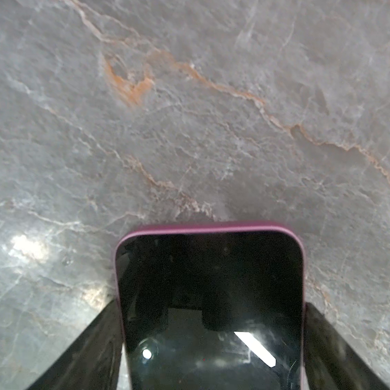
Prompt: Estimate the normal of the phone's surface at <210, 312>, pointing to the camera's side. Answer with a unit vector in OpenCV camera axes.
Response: [-0.02, 0.16, -0.99]

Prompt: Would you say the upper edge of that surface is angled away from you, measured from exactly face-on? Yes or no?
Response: No

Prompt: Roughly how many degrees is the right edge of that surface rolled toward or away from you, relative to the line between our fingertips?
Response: Away from me by 2 degrees

